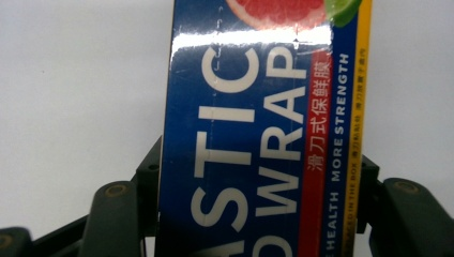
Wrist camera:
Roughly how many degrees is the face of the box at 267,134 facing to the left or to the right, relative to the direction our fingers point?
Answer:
left by 3°
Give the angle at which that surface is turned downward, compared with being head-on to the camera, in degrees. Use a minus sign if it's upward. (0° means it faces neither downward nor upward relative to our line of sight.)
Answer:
4
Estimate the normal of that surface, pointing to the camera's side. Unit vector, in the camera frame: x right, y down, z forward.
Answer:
[-0.04, 0.05, -1.00]
